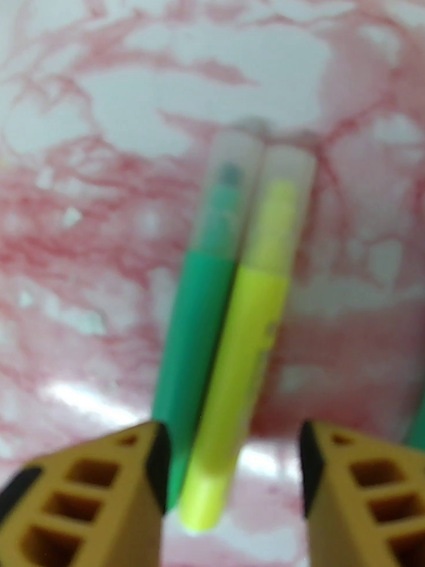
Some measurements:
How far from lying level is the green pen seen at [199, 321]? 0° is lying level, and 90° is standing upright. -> 5°.
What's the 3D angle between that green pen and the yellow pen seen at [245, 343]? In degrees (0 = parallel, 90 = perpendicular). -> 2°.
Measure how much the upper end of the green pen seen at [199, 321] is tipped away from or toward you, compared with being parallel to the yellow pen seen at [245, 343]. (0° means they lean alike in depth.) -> Away by 1°.
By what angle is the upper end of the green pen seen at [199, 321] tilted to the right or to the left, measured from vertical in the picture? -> Right by 12°.
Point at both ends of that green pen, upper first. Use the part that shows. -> [240, 130] and [162, 506]
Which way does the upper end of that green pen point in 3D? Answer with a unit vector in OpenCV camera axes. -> [0.21, -0.98, -0.02]
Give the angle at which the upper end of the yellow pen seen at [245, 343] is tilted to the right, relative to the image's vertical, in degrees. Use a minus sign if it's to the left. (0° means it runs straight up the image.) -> 15
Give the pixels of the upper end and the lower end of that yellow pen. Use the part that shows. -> [294, 146] and [192, 530]
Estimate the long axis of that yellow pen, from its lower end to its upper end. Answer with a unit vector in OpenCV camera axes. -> [0.25, -0.97, -0.04]
